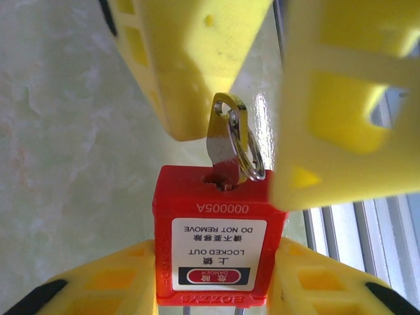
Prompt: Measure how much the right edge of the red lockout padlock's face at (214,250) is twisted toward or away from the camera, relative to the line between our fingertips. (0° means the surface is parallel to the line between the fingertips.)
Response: Away from the camera by 4°

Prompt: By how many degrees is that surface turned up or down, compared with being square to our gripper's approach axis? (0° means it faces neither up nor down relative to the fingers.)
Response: Up by 5°

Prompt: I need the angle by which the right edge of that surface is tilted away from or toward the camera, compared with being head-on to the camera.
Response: Away from the camera by 4°

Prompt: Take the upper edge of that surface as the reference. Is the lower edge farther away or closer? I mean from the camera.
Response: Farther away

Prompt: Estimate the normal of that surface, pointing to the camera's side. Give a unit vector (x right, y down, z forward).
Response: x=0.04, y=0.41, z=-0.91

